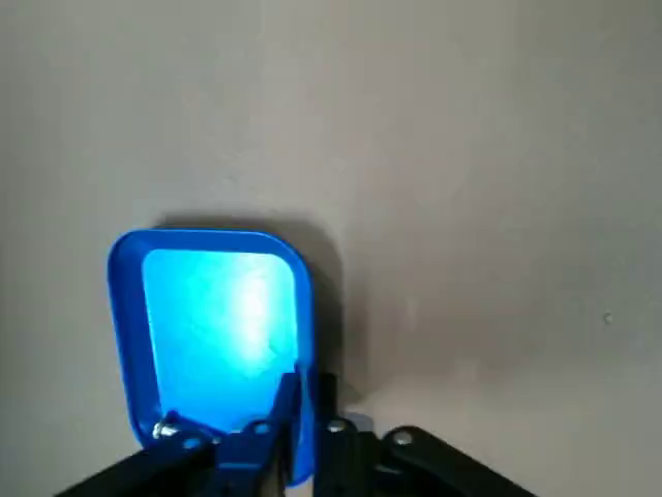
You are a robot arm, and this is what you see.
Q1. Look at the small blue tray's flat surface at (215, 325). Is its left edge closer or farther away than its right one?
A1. farther away

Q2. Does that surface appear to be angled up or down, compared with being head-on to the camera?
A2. down

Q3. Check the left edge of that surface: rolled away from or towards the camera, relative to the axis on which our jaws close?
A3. away

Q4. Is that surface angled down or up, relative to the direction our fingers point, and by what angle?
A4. 6° down

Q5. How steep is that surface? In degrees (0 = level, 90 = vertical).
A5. 3°

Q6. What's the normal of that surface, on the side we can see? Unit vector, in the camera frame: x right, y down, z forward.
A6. x=-0.20, y=0.21, z=-0.96

